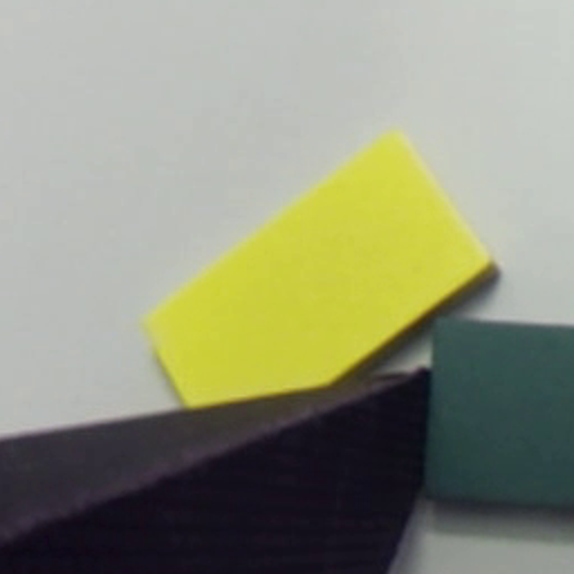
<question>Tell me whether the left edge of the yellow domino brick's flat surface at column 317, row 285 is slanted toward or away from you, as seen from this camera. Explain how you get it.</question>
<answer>Normal (right, down, forward): (-0.34, -0.17, -0.92)
Result: Away.</answer>
